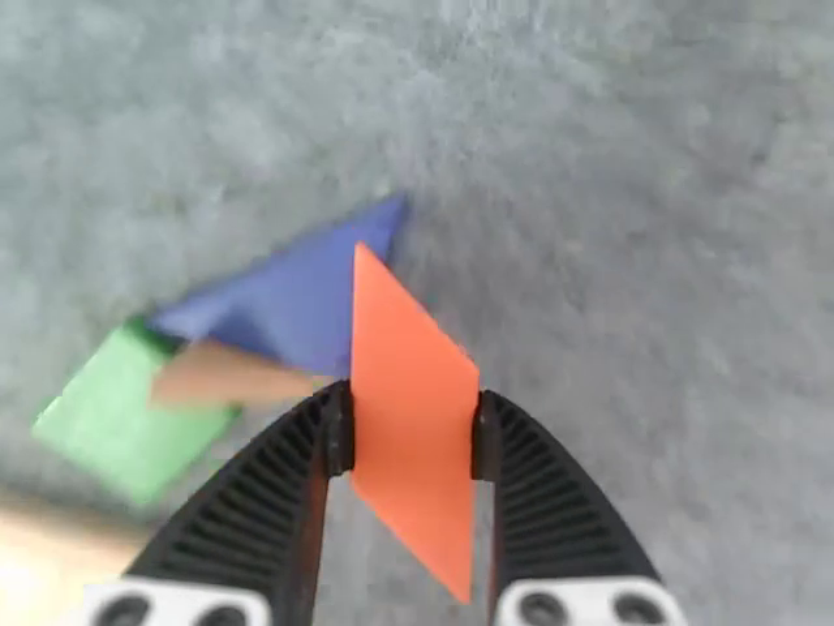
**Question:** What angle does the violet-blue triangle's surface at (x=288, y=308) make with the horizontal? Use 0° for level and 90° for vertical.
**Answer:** 6°

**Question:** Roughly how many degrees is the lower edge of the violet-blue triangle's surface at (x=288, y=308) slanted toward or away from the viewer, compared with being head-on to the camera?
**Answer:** away by 9°

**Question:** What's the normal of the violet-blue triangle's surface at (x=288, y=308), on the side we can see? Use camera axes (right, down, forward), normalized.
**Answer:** [0.02, 0.16, -0.99]

